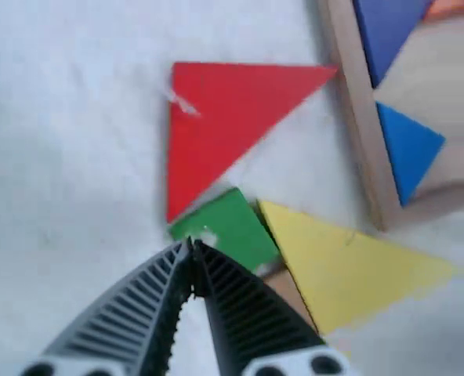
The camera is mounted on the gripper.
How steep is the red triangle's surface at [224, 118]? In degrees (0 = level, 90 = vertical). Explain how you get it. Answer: Normal (right, down, forward): x=0.03, y=0.09, z=-1.00
Up: x=0.06, y=0.09, z=-0.99
Result: 2°
